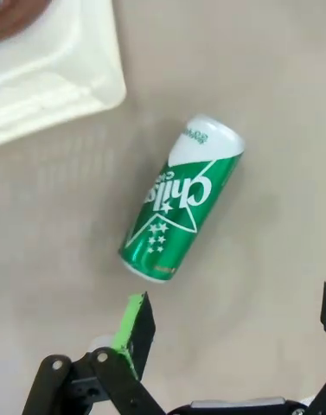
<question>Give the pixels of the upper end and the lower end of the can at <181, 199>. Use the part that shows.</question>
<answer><222, 124> and <141, 276></answer>
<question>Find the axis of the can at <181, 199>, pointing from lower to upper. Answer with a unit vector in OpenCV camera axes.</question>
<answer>[0.46, -0.87, -0.17]</answer>
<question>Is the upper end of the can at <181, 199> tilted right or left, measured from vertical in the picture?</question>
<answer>right</answer>
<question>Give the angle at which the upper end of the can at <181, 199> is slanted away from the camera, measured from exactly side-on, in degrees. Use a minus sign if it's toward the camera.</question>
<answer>-7</answer>
